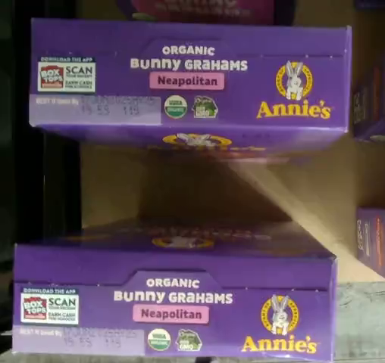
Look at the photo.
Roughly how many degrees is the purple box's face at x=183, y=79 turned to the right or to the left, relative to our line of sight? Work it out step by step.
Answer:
Normal (right, down, forward): (-0.15, 0.04, -0.99)
Result: 10 degrees to the left
